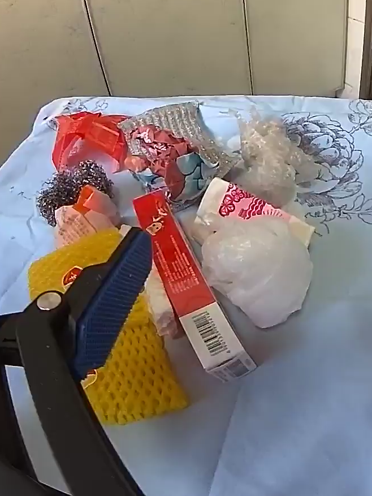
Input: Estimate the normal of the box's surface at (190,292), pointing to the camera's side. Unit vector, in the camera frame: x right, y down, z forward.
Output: [-0.21, -0.58, -0.79]
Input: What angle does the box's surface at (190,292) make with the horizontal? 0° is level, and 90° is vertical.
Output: 0°
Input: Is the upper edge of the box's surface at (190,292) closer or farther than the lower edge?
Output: farther
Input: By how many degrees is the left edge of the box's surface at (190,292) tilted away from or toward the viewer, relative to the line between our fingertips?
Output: 2° away
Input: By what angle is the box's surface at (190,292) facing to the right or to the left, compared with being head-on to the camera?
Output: 14° left
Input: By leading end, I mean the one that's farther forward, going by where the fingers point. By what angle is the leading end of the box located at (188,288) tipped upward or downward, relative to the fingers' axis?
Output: 20° up
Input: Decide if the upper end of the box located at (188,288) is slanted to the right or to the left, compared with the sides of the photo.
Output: left
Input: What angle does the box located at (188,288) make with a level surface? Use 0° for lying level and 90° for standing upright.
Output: 0°
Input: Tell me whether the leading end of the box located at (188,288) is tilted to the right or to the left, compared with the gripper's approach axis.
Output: left
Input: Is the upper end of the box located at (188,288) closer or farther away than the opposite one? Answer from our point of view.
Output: farther away
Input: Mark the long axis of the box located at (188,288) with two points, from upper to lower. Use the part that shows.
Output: (150,192) and (234,379)
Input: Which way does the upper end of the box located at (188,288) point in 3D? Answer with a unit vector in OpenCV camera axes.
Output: [-0.31, -0.72, 0.62]
